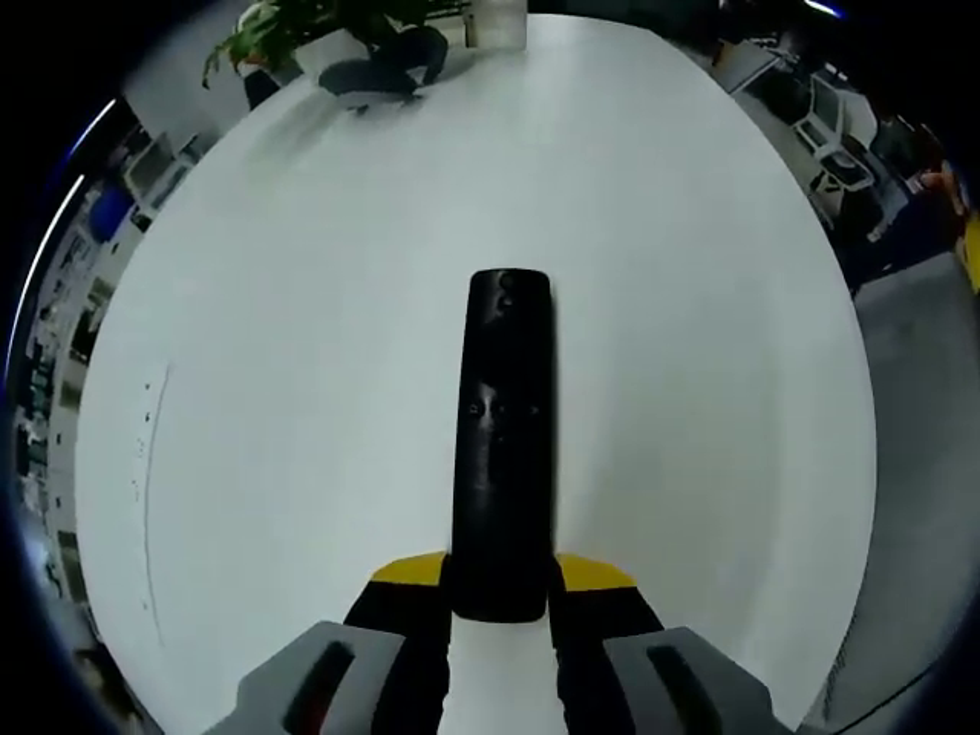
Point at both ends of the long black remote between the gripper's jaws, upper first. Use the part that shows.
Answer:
512,269 and 500,622
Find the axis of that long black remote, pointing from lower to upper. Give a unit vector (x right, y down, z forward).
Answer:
x=0.05, y=-0.95, z=0.31
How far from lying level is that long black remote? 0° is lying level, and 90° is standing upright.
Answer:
1°
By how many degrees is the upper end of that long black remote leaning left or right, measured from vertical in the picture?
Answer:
2° right
